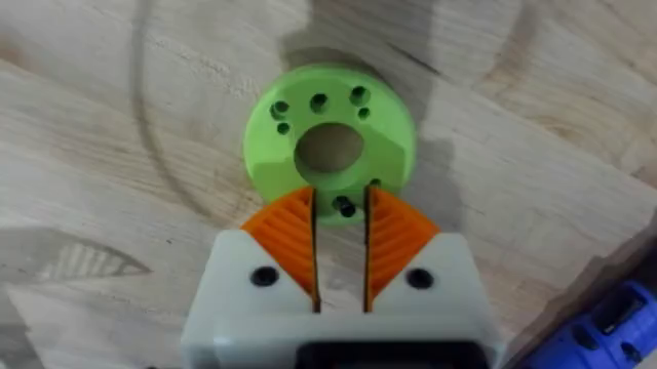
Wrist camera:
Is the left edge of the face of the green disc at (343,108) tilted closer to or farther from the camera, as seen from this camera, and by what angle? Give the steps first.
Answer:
Normal (right, down, forward): (0.03, 0.48, -0.88)
Result: closer by 4 deg
